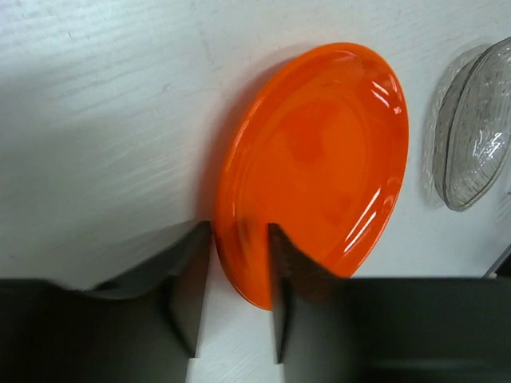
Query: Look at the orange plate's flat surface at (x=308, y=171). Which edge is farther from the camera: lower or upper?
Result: lower
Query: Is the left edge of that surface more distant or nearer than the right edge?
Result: nearer
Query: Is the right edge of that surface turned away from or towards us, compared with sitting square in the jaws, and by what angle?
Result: away by 37°
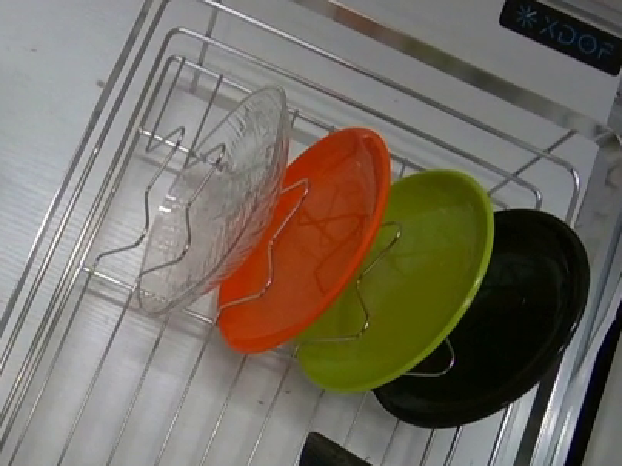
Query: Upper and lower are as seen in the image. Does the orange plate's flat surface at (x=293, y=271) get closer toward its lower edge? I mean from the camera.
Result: yes
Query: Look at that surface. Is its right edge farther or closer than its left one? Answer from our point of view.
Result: closer
